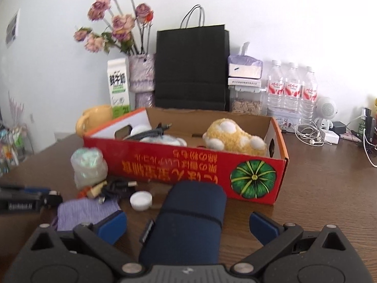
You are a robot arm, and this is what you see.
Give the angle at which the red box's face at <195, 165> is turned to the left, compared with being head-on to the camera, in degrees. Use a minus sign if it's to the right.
19
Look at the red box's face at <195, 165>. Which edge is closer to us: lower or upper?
upper
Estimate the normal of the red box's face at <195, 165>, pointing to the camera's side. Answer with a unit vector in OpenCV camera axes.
(-0.32, 0.39, -0.87)
